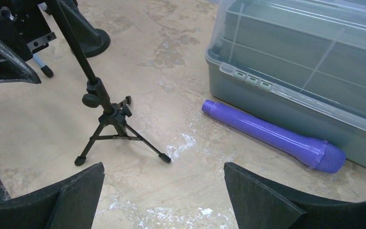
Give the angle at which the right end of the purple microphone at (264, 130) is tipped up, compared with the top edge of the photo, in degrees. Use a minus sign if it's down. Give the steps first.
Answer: Ends: right (342, 165); left (203, 104)
Result: -24
